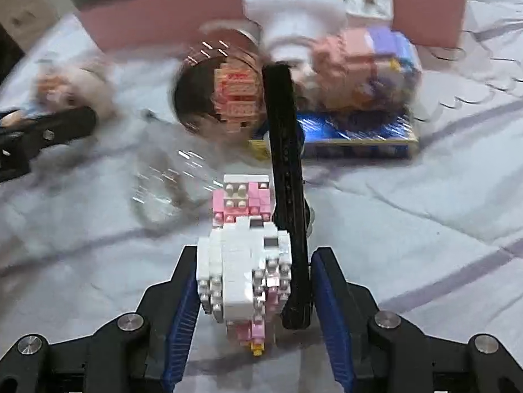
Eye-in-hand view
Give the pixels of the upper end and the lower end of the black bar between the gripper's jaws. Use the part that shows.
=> (273, 62) and (304, 329)
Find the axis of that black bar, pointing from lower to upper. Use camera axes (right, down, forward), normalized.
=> x=-0.11, y=-0.99, z=0.02
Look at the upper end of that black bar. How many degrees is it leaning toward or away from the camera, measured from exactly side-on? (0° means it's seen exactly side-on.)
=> 1 deg away from the camera.
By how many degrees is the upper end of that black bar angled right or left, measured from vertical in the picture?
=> 7 deg left.
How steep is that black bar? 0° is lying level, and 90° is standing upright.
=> 27 deg.
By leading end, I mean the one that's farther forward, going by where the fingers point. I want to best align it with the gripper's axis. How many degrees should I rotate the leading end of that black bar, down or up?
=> Turn it 69 deg down.
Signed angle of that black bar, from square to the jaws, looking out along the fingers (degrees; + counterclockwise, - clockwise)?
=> 7
